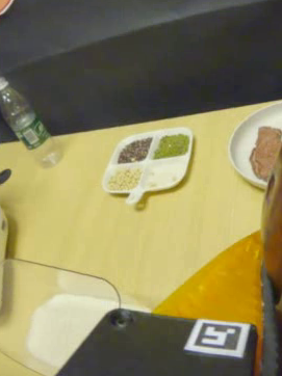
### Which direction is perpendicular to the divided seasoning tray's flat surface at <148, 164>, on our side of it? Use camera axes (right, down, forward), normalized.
[-0.43, -0.63, -0.65]

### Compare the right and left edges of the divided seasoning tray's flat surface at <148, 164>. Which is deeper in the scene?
Left

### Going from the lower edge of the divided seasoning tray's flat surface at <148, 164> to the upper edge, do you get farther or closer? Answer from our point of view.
Farther

